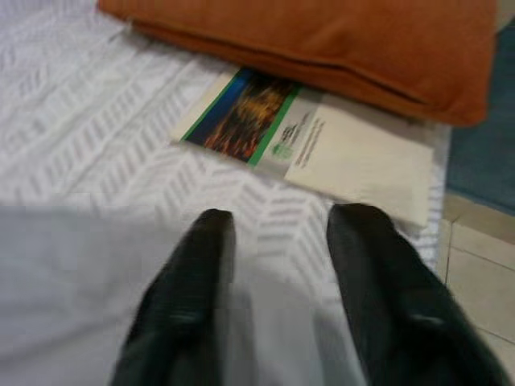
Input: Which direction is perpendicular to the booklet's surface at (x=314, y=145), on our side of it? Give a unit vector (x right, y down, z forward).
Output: (0.05, -0.57, -0.82)
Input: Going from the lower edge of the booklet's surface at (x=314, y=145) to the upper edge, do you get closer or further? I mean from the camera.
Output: Further.
